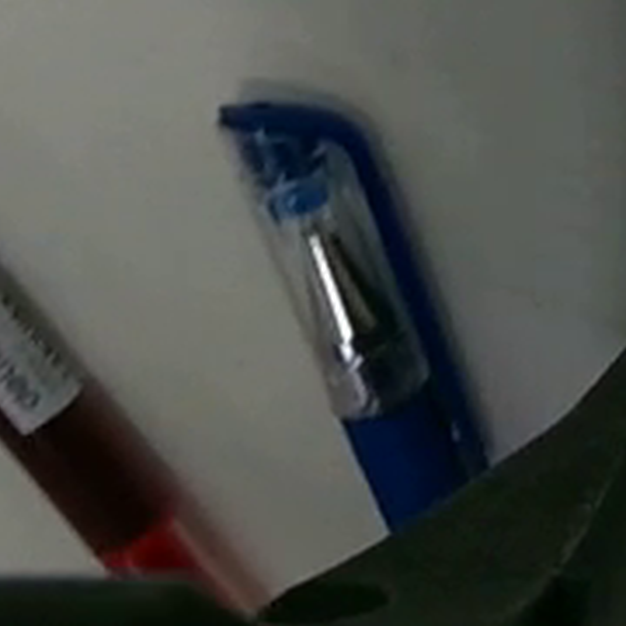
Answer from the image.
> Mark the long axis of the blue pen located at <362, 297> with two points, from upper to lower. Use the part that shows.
<284, 87> and <440, 507>
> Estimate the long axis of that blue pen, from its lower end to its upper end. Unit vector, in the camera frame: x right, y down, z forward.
x=-0.34, y=-0.88, z=-0.34
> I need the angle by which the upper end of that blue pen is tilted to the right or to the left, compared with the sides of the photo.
20 degrees to the left.
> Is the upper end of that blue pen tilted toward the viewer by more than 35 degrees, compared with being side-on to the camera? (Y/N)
N
